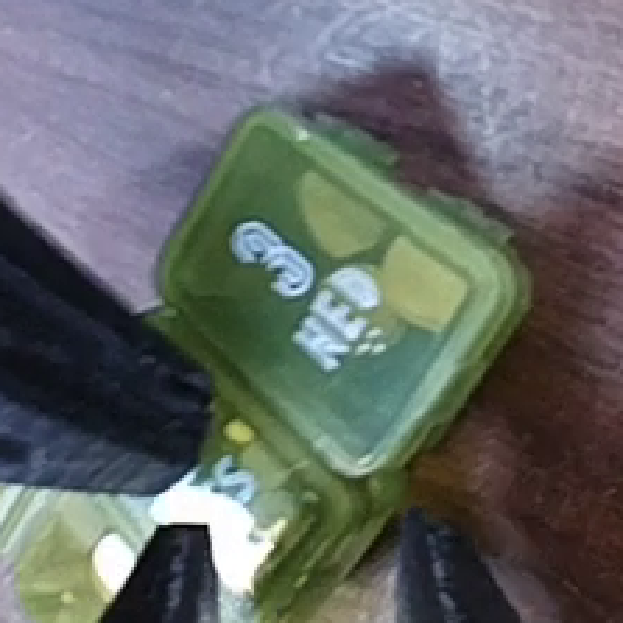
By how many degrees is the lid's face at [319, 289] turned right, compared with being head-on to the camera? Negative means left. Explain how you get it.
Normal (right, down, forward): [-0.50, -0.03, -0.86]
Result: -30

